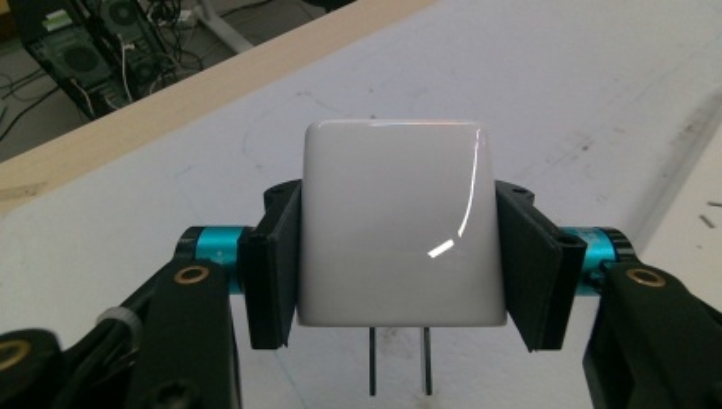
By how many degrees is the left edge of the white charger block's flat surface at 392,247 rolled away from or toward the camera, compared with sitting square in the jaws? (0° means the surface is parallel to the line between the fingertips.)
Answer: away by 1 degree
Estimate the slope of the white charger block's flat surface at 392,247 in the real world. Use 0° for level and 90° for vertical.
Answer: 22 degrees
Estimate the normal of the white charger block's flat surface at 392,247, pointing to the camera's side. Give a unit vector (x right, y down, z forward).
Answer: [-0.02, -0.21, -0.98]
